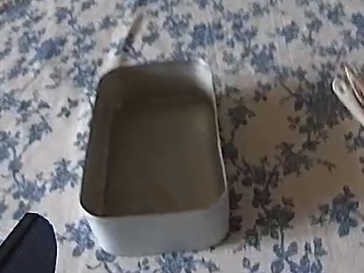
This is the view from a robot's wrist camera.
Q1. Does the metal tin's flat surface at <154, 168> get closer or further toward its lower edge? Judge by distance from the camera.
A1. closer

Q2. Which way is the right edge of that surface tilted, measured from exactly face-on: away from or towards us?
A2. towards us

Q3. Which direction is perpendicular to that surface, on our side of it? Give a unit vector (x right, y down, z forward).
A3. [-0.12, -0.72, -0.69]

